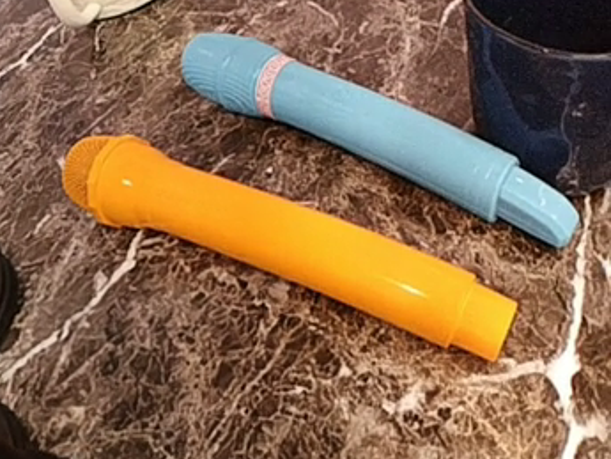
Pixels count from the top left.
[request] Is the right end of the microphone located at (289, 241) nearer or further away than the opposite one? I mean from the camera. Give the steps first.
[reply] Ends: right (506, 337); left (66, 160)
Axis, left to right (right, down, forward): [0.88, 0.32, -0.34]
Result: nearer
